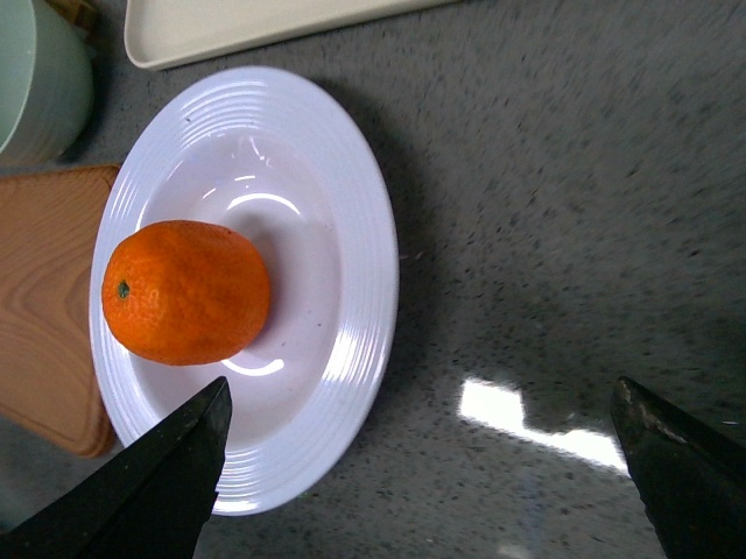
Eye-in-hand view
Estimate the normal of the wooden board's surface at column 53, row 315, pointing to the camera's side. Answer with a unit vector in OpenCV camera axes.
(-0.56, -0.04, -0.83)

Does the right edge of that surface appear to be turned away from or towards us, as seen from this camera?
towards

